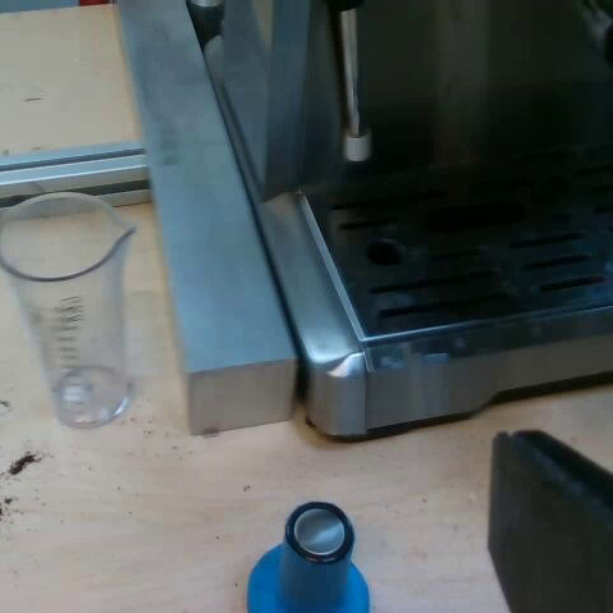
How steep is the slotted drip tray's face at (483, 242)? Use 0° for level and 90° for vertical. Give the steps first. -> Normal (right, down, forward): [0.09, -0.67, -0.74]
Up: [0.07, -0.67, -0.74]
Result: 1°
